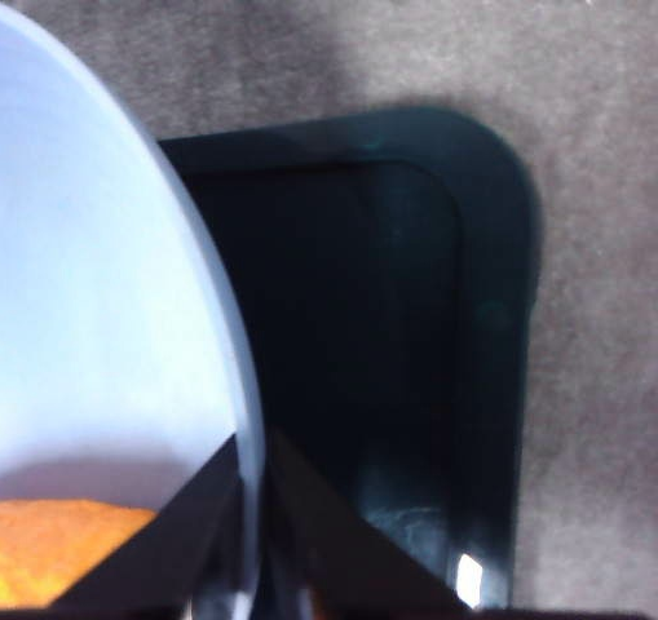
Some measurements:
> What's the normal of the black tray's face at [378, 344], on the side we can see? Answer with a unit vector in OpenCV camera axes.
[-0.46, 0.06, -0.89]
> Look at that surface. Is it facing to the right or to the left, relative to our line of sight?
left
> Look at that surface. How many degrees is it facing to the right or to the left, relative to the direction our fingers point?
36 degrees left
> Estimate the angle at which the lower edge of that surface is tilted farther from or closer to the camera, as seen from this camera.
7 degrees farther
